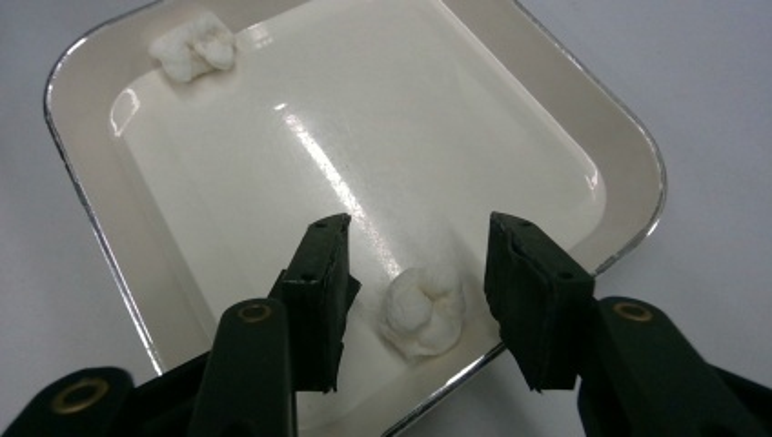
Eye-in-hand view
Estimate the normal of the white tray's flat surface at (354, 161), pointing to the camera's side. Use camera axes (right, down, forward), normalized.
x=0.04, y=-0.37, z=-0.93

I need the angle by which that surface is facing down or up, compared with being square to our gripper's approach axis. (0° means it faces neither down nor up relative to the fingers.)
40° up

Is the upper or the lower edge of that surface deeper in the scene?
upper

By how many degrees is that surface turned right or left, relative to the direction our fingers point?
2° right

